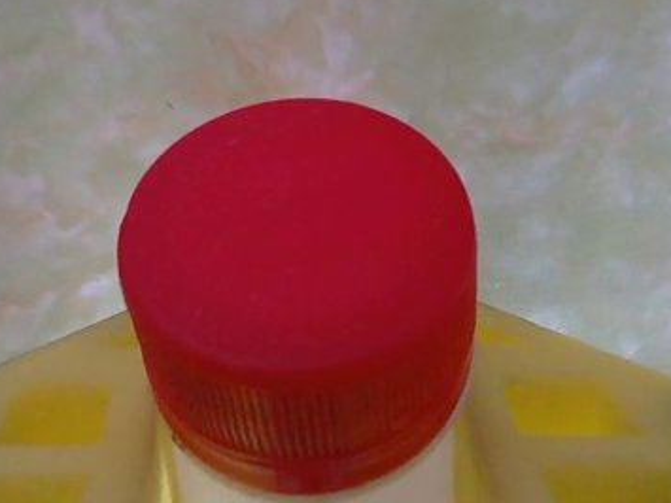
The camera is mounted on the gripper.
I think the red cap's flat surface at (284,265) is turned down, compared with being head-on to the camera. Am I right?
No

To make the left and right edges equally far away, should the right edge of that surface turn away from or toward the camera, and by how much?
Turn it 5 degrees away from the camera

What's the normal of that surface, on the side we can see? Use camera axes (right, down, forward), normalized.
(-0.02, -0.61, -0.79)

